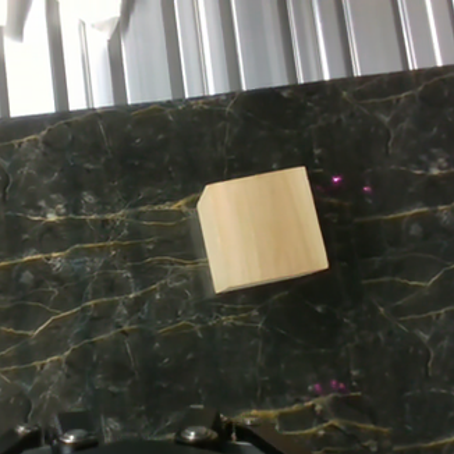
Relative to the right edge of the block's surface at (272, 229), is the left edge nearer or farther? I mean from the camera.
Nearer
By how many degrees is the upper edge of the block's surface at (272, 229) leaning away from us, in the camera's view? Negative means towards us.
8
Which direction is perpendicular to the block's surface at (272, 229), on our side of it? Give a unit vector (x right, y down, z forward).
x=0.10, y=-0.14, z=-0.98
